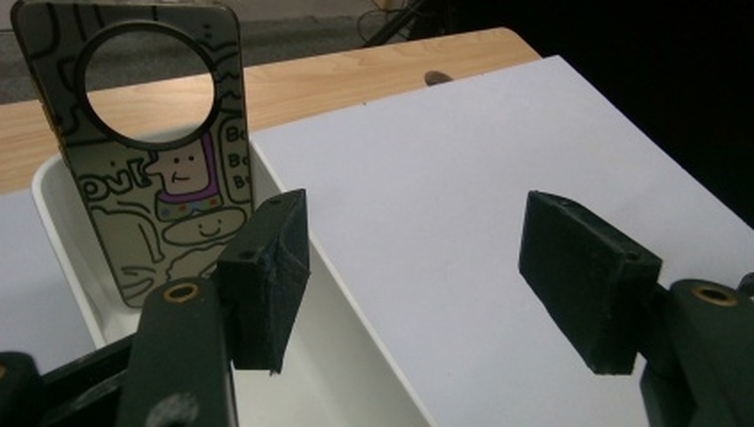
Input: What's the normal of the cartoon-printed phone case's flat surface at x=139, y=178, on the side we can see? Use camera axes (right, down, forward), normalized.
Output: x=0.51, y=0.56, z=-0.66
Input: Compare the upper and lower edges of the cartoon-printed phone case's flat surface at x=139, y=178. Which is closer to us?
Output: The upper edge.
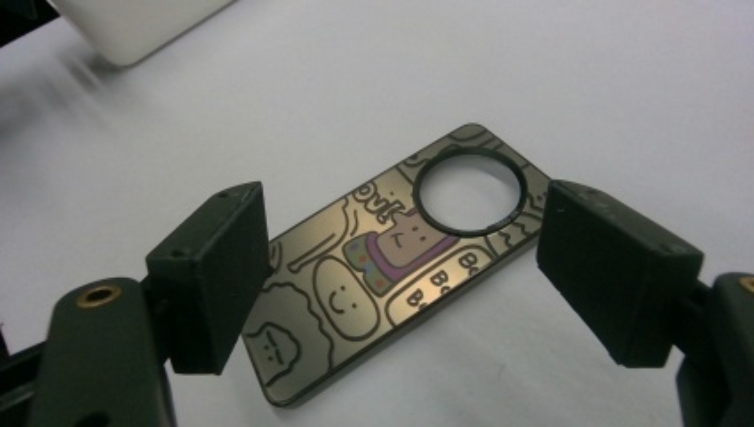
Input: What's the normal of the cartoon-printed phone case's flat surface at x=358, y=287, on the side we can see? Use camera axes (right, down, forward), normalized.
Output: x=-0.20, y=-0.55, z=-0.82
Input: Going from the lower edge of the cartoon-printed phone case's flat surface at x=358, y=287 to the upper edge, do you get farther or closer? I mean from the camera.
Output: Farther.
